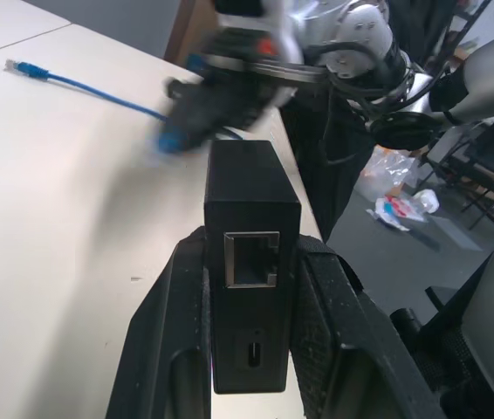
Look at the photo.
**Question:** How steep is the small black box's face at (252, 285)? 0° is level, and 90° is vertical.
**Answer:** 71°

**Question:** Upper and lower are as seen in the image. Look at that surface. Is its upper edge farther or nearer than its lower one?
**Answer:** nearer

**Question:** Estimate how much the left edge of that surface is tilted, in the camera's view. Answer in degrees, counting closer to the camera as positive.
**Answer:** 7

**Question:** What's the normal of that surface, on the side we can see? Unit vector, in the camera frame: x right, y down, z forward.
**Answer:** (0.09, 0.30, -0.95)

